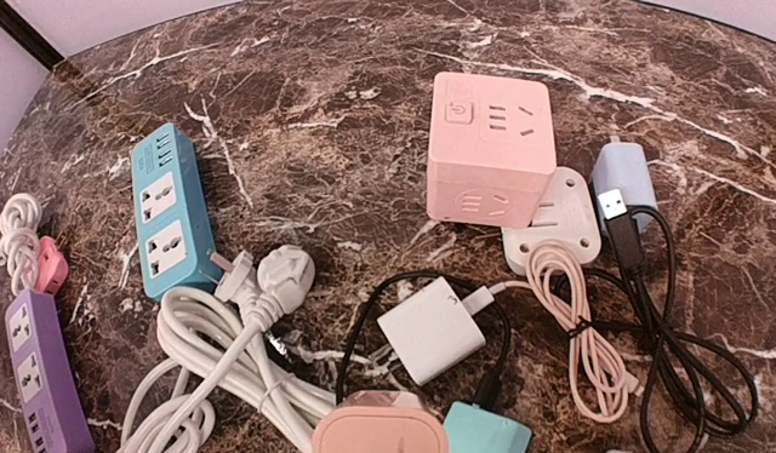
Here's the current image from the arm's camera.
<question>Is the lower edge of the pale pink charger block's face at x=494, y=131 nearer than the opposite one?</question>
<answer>yep</answer>
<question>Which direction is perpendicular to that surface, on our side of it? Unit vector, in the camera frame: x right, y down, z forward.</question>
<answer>(-0.07, -0.42, -0.90)</answer>
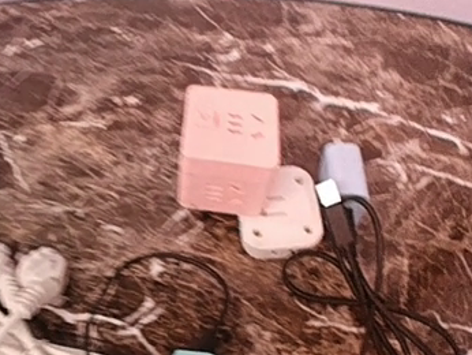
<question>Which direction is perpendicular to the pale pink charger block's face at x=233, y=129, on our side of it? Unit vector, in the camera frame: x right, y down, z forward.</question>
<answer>(0.13, -0.55, -0.83)</answer>
